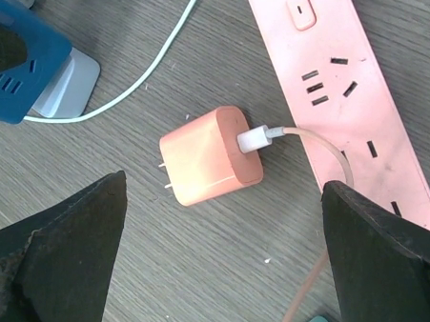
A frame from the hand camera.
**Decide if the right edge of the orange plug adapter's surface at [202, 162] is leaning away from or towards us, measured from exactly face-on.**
Towards

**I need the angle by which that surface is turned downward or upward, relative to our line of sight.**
Down by 9 deg

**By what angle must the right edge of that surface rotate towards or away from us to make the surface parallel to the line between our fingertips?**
Turn it away from us by 33 deg

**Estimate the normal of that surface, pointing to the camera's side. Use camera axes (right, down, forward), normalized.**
(-0.58, 0.12, -0.81)

